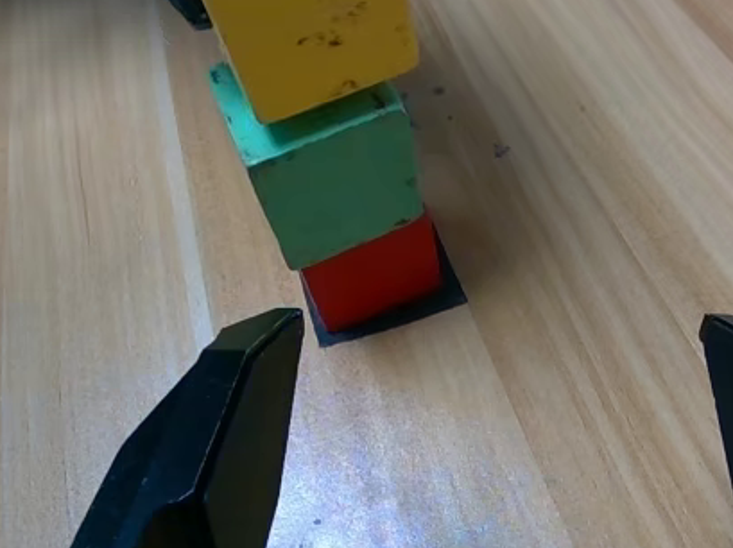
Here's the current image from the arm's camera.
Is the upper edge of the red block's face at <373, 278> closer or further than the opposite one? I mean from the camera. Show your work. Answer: Normal (right, down, forward): x=0.35, y=0.72, z=-0.60
Result: closer
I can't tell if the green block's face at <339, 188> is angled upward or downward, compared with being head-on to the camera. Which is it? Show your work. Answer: Normal (right, down, forward): x=0.38, y=0.69, z=-0.62
Result: downward
